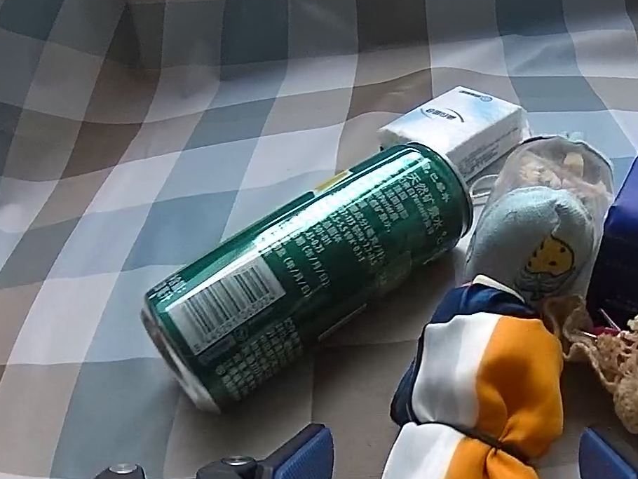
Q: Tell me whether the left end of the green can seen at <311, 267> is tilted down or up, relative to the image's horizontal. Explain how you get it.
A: Ends: left <169, 366>; right <459, 176>
Result: down
